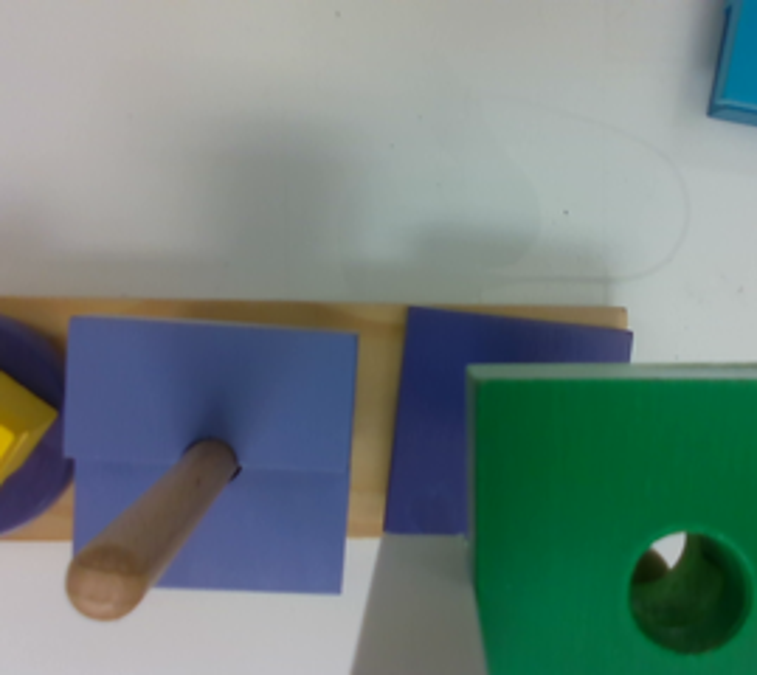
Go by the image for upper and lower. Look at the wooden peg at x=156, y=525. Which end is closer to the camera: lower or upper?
Lower
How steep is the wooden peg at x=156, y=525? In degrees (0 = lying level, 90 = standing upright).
86 deg
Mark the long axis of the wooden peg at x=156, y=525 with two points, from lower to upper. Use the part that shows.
x=80, y=611 and x=226, y=445
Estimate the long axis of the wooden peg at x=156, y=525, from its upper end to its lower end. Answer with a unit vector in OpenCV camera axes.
(-0.03, 0.10, -0.99)
